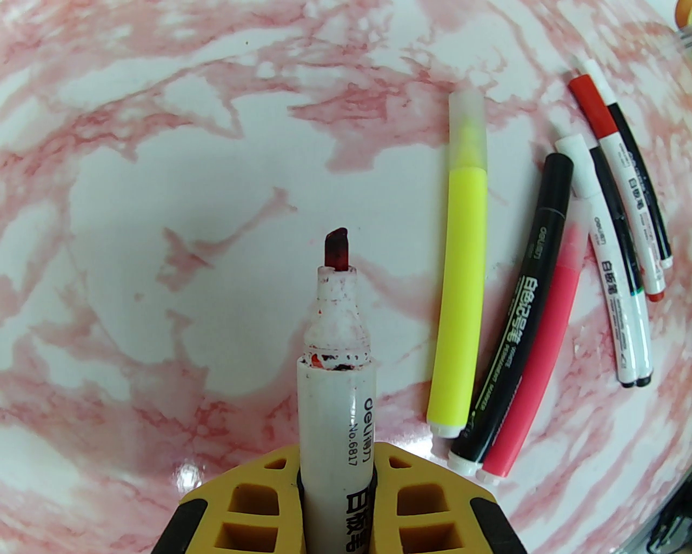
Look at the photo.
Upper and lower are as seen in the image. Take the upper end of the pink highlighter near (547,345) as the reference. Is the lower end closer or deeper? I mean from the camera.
Closer.

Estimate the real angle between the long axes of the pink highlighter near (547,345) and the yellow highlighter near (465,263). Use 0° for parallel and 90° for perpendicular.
18 degrees.

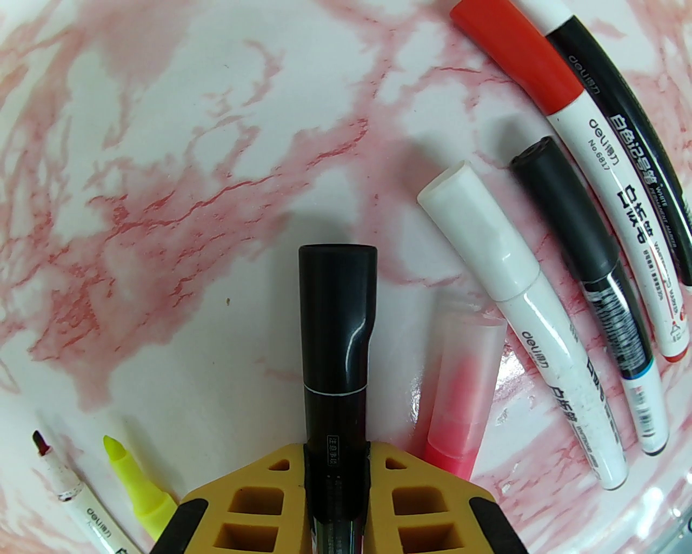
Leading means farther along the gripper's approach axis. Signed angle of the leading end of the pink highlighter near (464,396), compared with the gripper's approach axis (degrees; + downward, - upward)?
-65

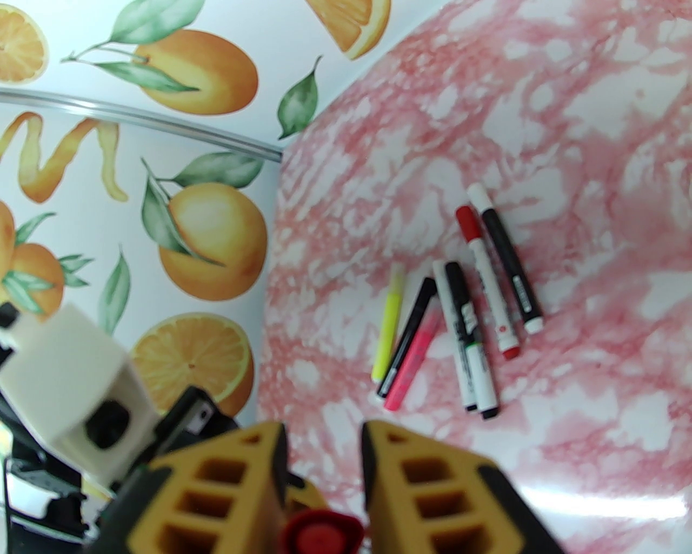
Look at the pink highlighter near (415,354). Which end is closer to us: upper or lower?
Upper.

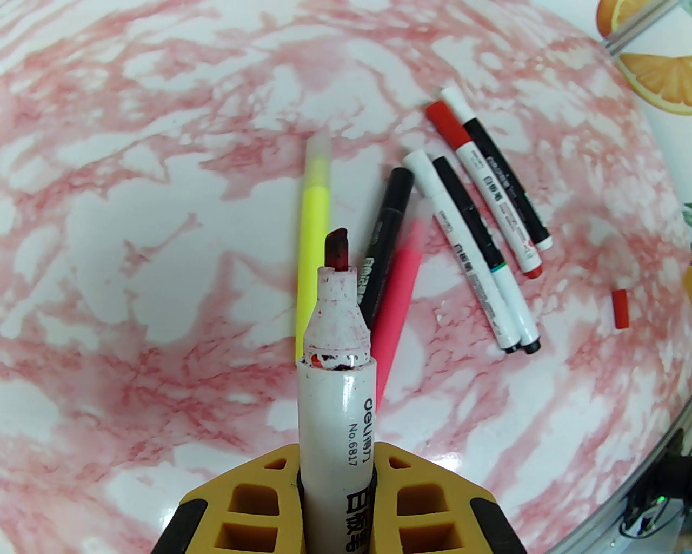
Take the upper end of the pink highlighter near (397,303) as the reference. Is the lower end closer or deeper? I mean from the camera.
Closer.

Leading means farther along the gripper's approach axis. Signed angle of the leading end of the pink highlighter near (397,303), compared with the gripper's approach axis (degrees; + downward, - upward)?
-47

